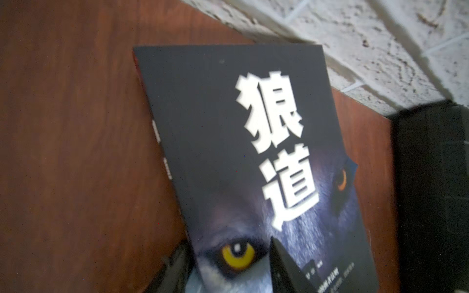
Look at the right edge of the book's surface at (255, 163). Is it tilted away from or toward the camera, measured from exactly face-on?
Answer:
away from the camera
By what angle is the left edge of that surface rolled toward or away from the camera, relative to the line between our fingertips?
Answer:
28 degrees toward the camera
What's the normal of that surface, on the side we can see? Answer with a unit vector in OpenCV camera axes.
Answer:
[0.48, -0.13, -0.87]
